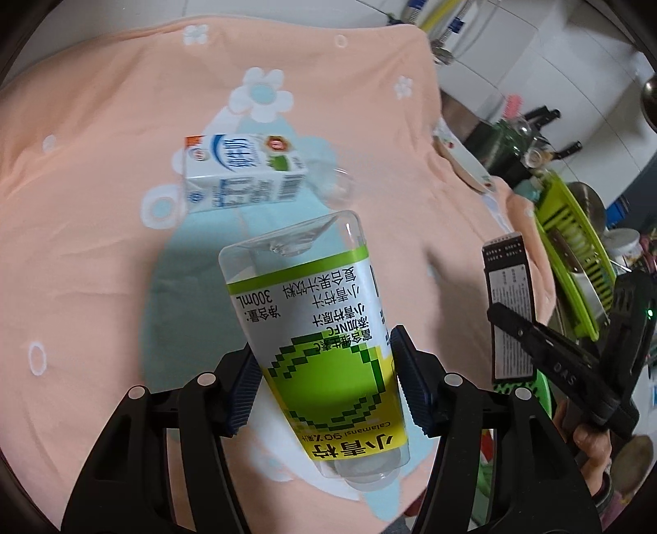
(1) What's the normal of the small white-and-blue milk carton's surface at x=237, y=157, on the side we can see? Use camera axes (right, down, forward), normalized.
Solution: [0.39, -0.50, -0.78]
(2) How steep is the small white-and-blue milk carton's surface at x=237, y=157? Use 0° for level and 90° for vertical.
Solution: 2°
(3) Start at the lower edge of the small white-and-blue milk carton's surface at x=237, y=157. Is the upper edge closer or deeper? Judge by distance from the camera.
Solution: Deeper
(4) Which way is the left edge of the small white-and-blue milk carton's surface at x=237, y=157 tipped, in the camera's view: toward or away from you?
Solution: Toward
